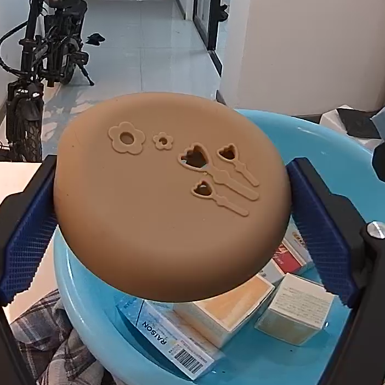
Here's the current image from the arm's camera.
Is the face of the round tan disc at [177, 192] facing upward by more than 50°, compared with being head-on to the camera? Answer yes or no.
No

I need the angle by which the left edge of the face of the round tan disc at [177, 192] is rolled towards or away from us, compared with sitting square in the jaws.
6° towards us

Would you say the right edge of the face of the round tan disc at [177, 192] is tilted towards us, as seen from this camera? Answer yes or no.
No

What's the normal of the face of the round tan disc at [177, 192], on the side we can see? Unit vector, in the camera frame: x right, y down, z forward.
(0.17, -0.50, -0.85)

